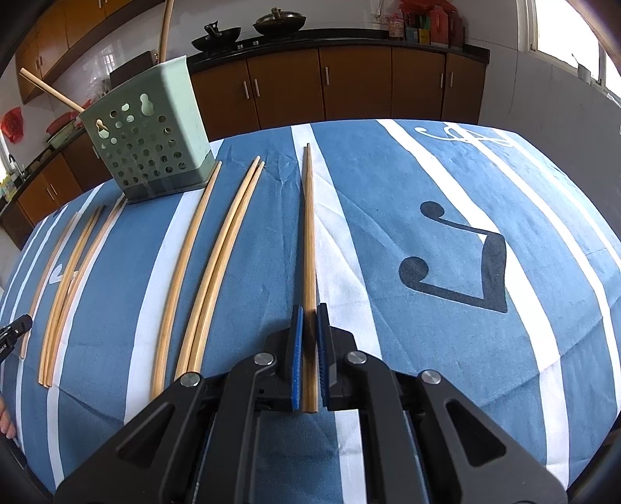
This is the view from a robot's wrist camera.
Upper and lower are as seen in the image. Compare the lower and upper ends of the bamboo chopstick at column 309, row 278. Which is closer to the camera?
Lower.

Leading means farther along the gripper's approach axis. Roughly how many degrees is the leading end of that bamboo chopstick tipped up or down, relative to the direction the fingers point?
Up by 35°.

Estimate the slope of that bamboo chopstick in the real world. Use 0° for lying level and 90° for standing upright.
0°.

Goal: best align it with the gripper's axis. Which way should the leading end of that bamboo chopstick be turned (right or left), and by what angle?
0°.

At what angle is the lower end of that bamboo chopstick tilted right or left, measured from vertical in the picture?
0°.

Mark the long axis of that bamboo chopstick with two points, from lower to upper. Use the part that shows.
column 310, row 413 and column 309, row 143

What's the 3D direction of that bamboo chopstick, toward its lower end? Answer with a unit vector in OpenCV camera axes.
[0.01, 0.76, -0.65]

